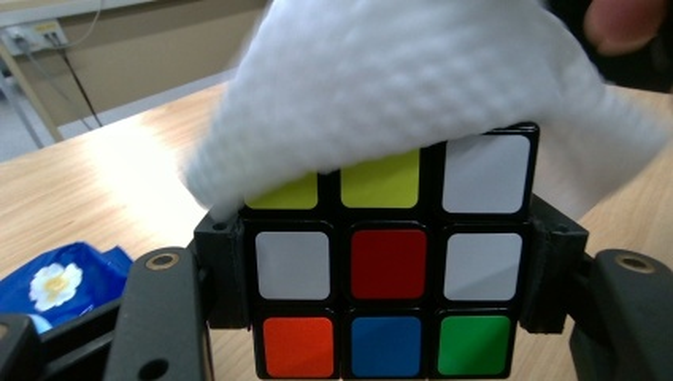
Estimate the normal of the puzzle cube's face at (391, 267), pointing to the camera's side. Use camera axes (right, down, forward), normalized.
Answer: [-0.06, 0.16, -0.99]
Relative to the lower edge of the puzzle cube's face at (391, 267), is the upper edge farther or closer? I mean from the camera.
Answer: closer
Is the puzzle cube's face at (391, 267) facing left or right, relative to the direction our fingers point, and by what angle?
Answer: 3 degrees left
